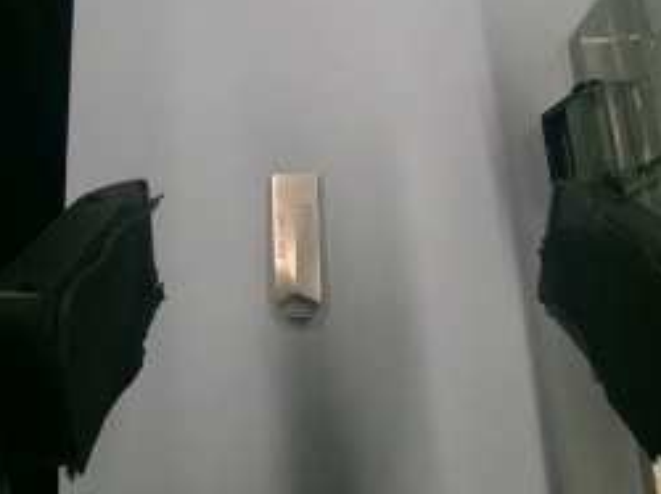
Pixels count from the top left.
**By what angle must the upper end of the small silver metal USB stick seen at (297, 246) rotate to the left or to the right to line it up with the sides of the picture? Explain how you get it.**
Ends: upper (294, 173); lower (300, 321)
Result: Turn it right by 3 degrees.

